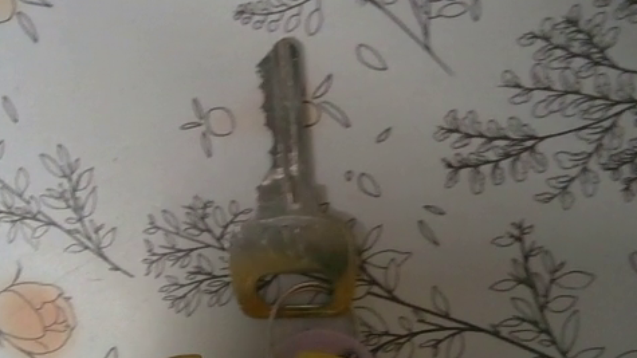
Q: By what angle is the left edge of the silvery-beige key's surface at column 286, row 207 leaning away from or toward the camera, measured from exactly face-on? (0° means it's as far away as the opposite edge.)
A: away by 7°
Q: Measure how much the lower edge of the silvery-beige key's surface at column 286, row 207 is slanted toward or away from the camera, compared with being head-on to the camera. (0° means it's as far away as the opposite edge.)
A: away by 6°
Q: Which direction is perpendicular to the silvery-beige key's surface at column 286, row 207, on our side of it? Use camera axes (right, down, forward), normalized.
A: x=-0.06, y=0.05, z=-1.00
